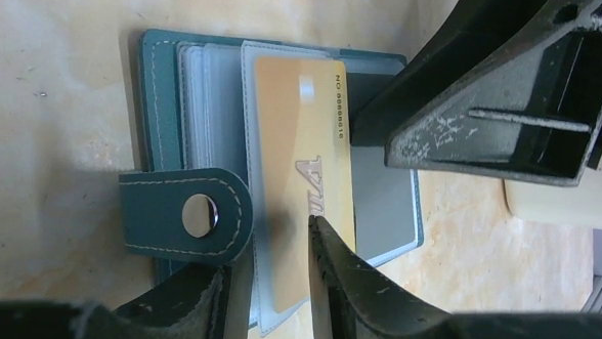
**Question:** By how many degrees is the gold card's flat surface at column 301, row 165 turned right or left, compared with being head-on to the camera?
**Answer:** Right by 45°.

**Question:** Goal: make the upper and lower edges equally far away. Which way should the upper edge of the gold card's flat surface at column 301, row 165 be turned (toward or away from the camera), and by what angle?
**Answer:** Turn it away from the camera by 4°.

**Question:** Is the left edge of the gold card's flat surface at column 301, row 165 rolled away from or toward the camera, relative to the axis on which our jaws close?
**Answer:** Toward.

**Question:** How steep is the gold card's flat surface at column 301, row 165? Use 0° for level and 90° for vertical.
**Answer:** 3°.

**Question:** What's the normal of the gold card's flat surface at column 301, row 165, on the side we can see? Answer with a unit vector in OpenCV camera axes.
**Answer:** x=0.71, y=0.05, z=-0.70

